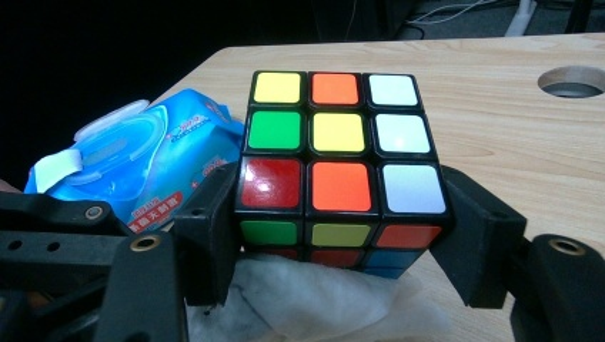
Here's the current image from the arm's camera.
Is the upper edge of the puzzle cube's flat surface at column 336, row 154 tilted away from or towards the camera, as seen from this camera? Away.
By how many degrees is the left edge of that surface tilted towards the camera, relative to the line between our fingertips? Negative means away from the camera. 1
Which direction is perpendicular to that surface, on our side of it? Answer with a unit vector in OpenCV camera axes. (0.02, -0.51, -0.86)
